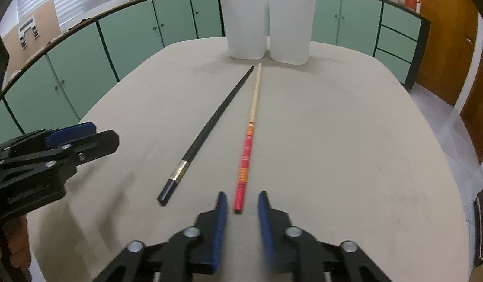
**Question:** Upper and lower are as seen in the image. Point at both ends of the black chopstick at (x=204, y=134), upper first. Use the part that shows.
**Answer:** (x=254, y=66) and (x=160, y=205)

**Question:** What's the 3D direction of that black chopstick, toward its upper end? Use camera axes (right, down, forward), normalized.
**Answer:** x=0.34, y=-0.69, z=0.64

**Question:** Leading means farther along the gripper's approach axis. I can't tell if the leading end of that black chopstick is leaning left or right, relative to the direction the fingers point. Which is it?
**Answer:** Right

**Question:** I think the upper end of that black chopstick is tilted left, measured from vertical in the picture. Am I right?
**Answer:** No

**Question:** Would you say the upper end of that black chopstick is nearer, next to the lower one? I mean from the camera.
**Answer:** No

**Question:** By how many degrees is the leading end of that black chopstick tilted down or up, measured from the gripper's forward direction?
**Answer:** 36 degrees up

